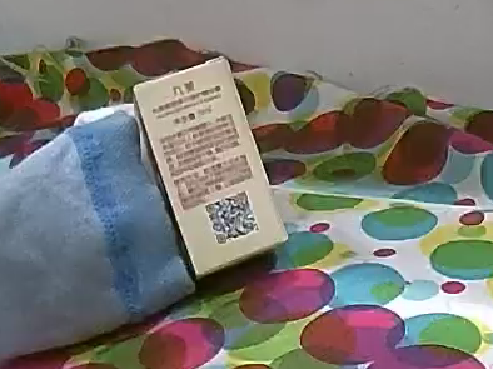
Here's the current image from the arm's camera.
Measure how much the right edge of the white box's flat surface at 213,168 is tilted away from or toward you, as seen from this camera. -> Away from me by 6 deg
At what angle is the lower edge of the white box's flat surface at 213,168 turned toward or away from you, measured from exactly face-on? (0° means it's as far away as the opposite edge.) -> Toward me by 11 deg
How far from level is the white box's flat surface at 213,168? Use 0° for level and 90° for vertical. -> 59 deg
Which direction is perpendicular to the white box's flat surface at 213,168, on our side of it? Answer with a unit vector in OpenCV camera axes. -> (0.15, -0.16, -0.98)
